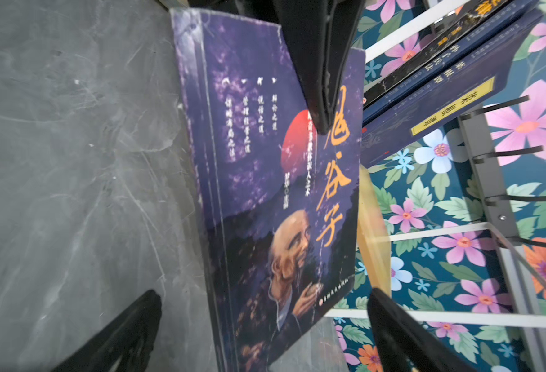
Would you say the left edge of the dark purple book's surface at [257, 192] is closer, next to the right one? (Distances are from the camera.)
yes
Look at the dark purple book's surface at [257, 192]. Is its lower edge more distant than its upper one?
yes
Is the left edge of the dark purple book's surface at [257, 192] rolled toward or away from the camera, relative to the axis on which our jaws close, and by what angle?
toward by 40°
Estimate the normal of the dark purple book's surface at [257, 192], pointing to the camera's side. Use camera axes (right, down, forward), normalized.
[0.69, 0.27, -0.67]
